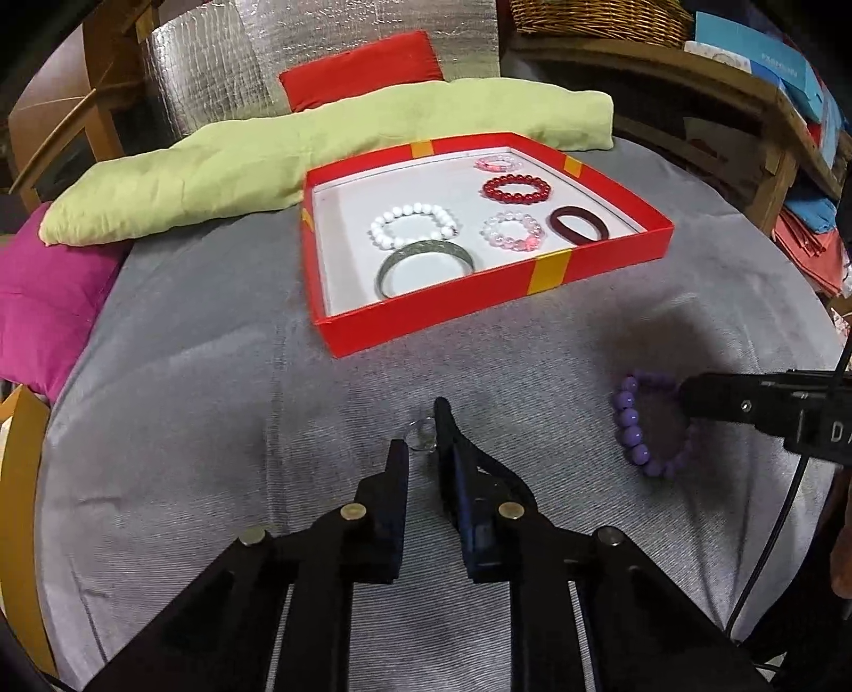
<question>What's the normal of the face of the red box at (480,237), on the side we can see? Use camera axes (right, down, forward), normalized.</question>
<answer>[-0.13, -0.62, -0.77]</answer>
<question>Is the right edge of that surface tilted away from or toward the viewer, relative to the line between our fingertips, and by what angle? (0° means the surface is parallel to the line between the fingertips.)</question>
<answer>Toward by 8 degrees.</answer>
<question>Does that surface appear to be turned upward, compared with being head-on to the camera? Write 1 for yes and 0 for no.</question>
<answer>1</answer>
